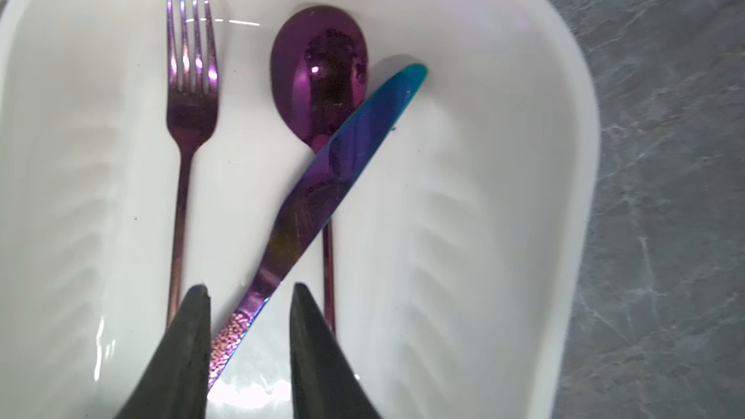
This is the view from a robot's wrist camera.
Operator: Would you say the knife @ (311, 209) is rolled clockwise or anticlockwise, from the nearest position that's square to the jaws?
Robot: Clockwise
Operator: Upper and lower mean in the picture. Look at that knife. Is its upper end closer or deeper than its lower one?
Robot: Closer
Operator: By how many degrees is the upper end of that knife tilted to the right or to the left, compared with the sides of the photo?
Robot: Right by 33 degrees
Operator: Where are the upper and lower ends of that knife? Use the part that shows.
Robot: (410, 57) and (200, 377)
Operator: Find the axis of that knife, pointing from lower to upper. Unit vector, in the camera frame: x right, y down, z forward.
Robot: x=0.58, y=-0.80, z=-0.15
